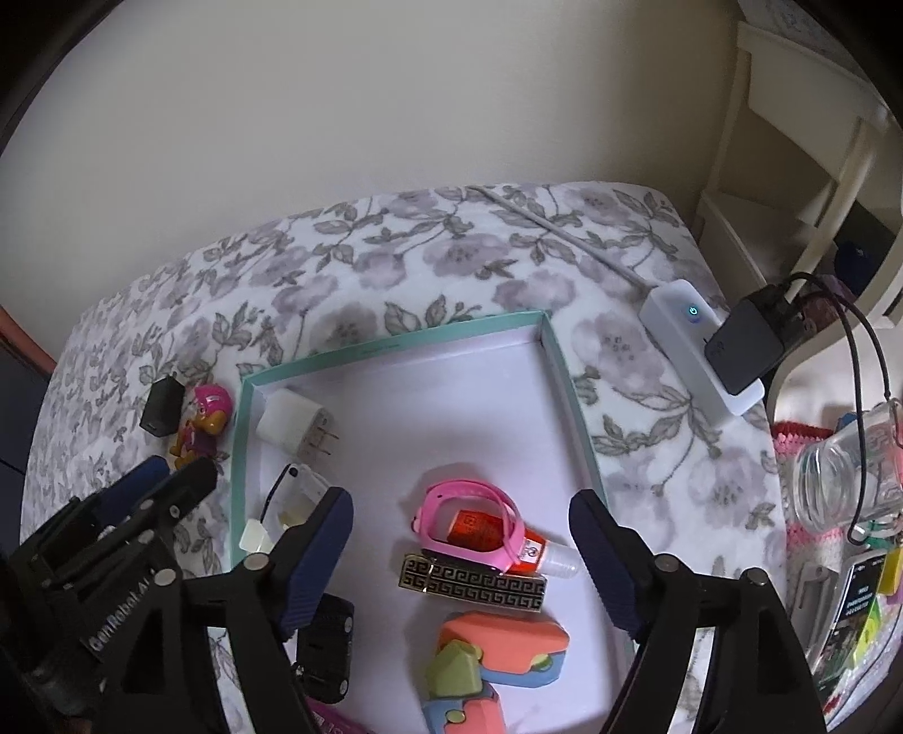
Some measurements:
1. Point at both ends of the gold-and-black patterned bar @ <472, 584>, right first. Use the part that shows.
<544, 597> and <401, 567>
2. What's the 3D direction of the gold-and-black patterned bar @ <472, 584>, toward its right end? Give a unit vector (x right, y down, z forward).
x=0.97, y=0.14, z=-0.21
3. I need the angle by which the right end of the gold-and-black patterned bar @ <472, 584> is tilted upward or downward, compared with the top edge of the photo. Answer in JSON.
{"direction": "down", "degrees": 12}
